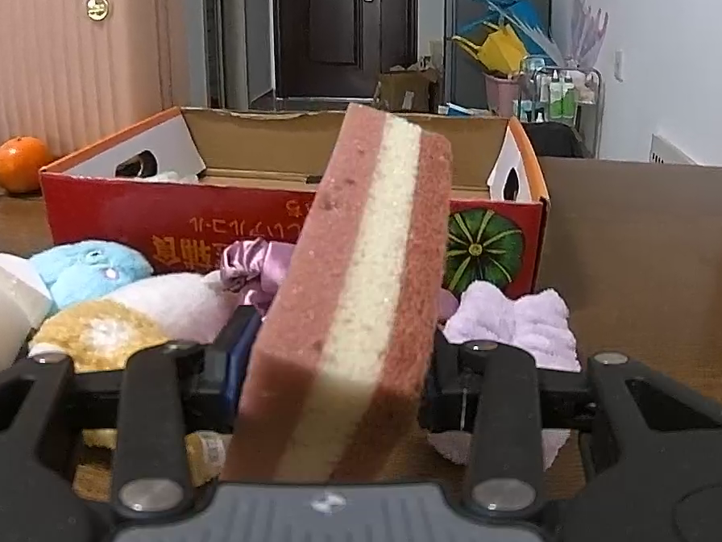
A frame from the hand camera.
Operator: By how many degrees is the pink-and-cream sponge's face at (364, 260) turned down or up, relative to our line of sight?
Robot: 47° up
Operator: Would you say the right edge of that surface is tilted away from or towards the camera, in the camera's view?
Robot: away from the camera
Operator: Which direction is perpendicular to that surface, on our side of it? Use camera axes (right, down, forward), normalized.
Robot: x=0.27, y=-0.69, z=-0.68
